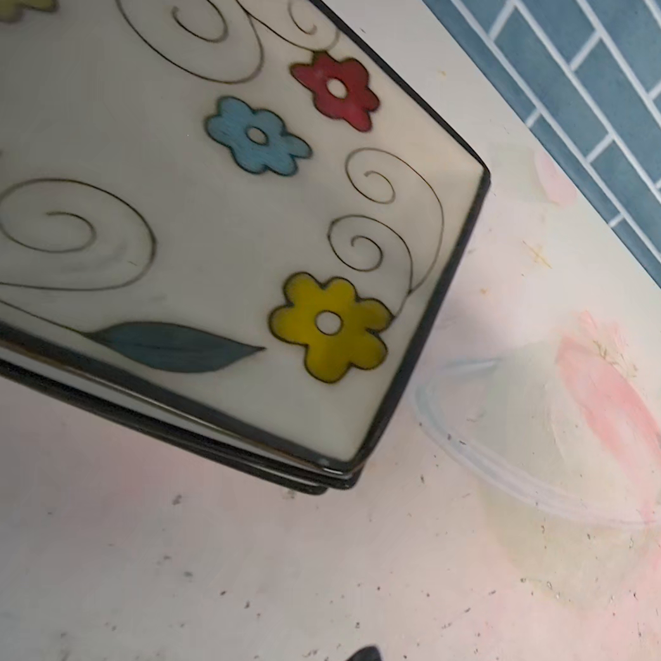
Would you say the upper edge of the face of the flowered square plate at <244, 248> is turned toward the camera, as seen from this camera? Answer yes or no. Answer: No.
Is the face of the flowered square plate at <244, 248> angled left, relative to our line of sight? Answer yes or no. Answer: No.
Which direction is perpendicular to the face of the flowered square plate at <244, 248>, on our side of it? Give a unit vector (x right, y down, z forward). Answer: (0.26, -0.43, -0.86)
